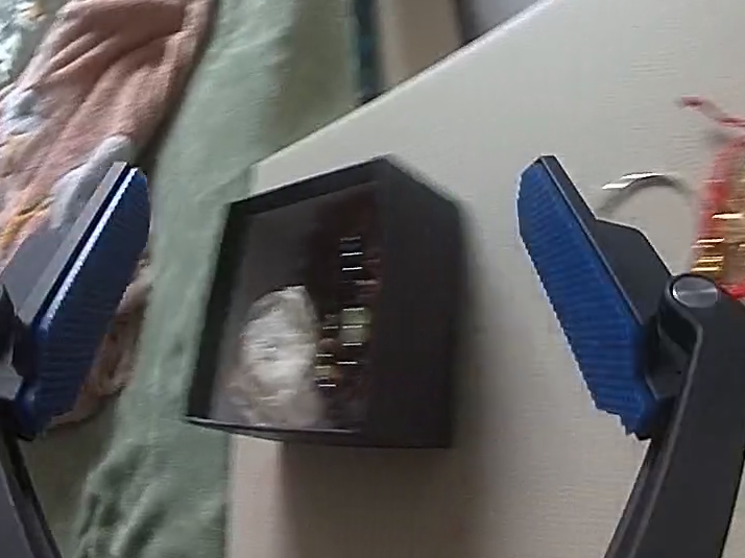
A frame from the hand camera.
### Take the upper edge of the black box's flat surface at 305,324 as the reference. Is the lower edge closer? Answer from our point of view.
Yes

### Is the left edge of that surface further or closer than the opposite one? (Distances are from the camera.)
Further

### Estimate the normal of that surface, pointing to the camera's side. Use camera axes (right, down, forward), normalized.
(-0.64, -0.29, -0.71)

